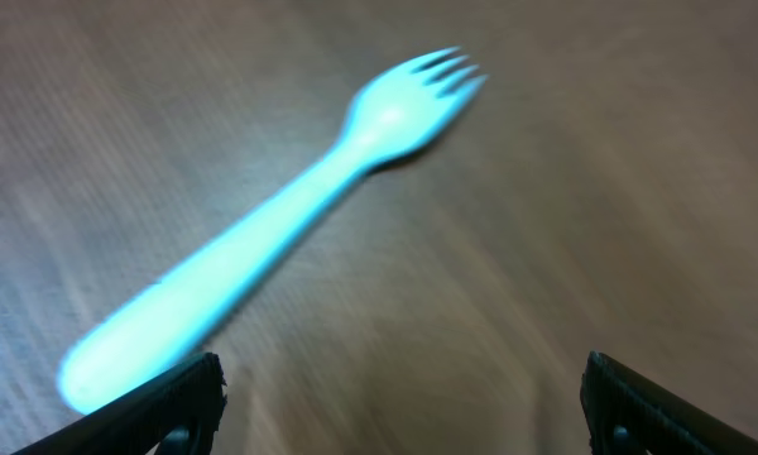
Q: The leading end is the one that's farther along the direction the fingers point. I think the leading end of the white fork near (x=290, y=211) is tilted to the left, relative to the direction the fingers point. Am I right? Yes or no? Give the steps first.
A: Ends: right (x=467, y=52); left (x=73, y=408)
Axis, left to right (right, down, forward): x=0.70, y=-0.69, z=0.20
Fingers: x=0.06, y=-0.44, z=0.90
Result: no
